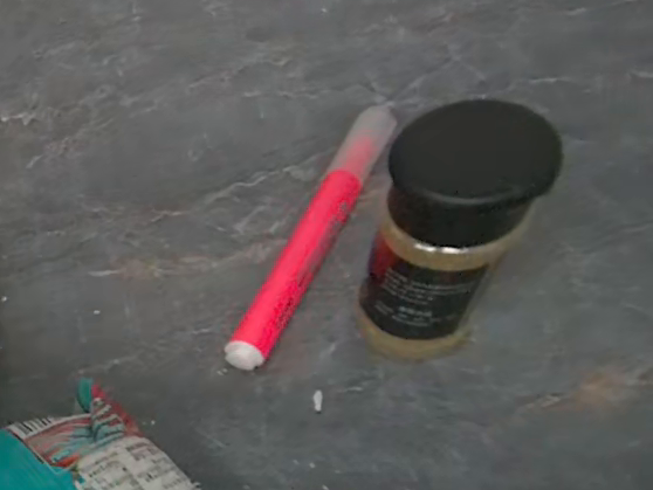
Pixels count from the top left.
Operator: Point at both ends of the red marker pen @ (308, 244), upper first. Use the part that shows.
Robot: (387, 106) and (238, 368)
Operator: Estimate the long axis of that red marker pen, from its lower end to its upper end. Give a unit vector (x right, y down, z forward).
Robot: (0.34, -0.76, 0.55)
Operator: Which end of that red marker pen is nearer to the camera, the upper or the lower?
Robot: The lower end
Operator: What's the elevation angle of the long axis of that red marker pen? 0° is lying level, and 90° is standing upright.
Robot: 0°
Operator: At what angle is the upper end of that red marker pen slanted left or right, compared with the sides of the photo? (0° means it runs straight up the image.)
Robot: 30° right
